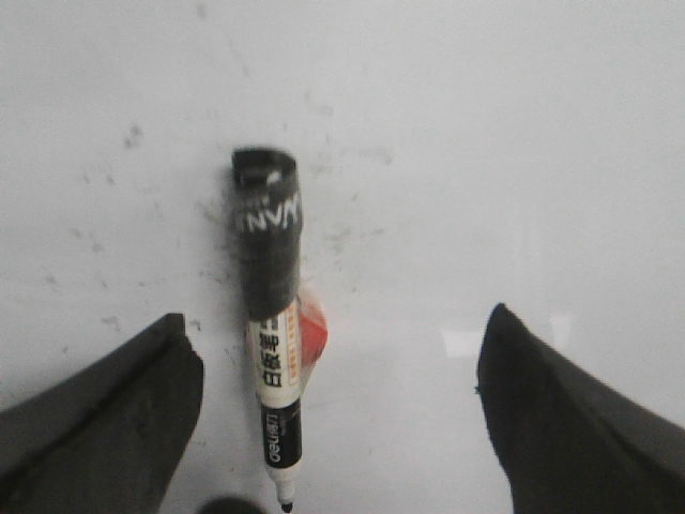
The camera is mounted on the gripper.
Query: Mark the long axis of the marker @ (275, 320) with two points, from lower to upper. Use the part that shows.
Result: (284, 513) and (266, 148)
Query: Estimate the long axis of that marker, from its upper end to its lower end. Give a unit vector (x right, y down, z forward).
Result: [-0.01, 0.87, 0.48]
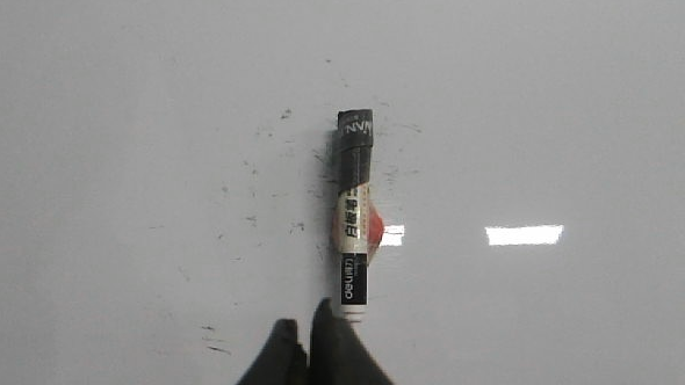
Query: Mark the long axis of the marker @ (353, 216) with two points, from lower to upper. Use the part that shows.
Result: (352, 321) and (354, 109)
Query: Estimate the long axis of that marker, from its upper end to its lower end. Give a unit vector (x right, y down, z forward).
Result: [-0.01, 0.99, -0.14]
